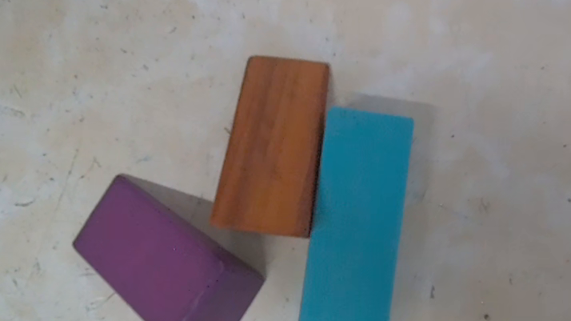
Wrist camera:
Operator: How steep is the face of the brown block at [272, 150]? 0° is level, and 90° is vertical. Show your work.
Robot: Normal (right, down, forward): (-0.15, -0.38, -0.91)
Up: (-0.16, -0.14, -0.98)
Result: 14 degrees
